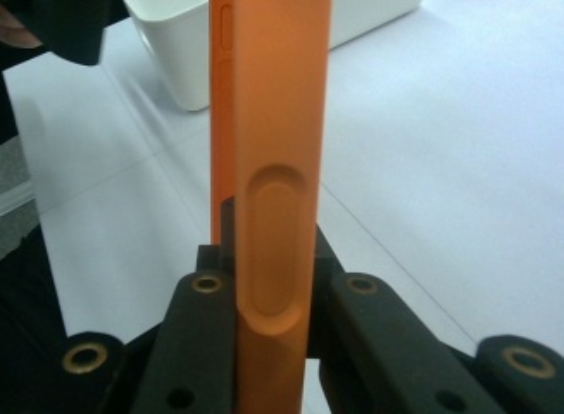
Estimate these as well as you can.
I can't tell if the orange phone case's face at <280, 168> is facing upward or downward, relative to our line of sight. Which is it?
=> downward
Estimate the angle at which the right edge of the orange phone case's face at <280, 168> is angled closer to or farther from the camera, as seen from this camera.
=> farther from the camera by 4 deg
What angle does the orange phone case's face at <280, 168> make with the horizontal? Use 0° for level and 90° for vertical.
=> 56 deg
